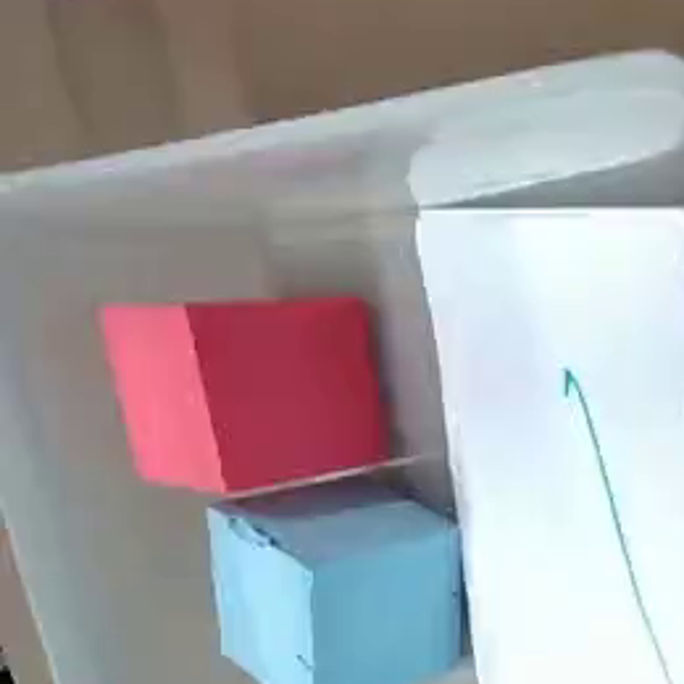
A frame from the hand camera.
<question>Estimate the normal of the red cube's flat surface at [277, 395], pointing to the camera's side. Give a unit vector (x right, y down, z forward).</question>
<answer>[0.50, 0.00, -0.87]</answer>
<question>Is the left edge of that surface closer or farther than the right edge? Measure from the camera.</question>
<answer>closer</answer>
